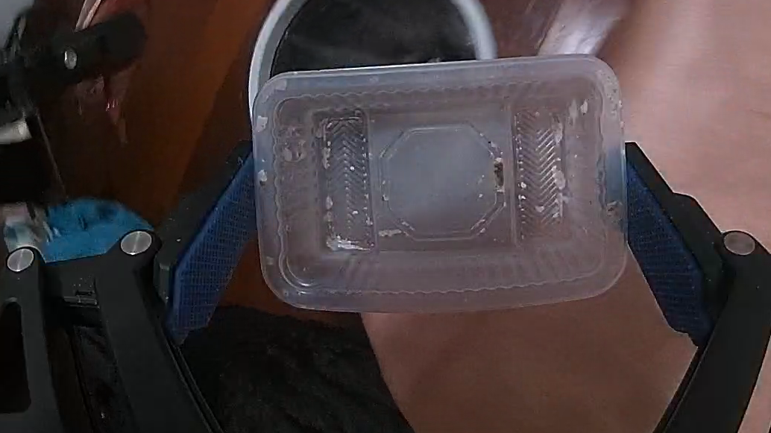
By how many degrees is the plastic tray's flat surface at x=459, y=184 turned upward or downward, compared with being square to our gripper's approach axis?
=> 27 degrees upward
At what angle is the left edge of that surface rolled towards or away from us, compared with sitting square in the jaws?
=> 5 degrees away from us
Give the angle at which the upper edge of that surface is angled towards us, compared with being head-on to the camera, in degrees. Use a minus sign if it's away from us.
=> 8
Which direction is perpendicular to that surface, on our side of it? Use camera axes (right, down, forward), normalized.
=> (-0.19, 0.20, -0.96)
